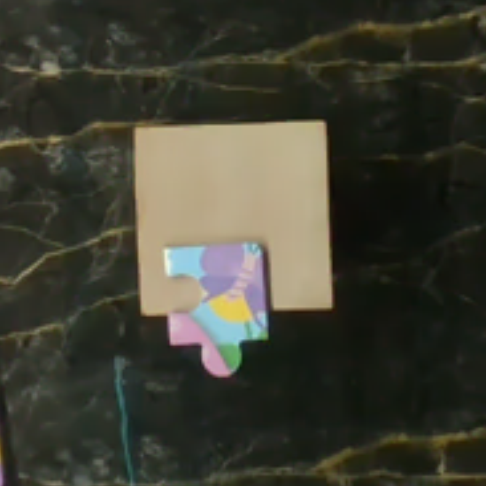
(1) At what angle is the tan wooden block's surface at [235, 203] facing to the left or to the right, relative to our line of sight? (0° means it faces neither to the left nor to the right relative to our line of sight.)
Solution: 4° right
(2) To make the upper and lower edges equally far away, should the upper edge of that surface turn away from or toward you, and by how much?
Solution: Turn it 2° away from me
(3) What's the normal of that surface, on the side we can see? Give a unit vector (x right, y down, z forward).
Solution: x=0.07, y=0.06, z=-1.00
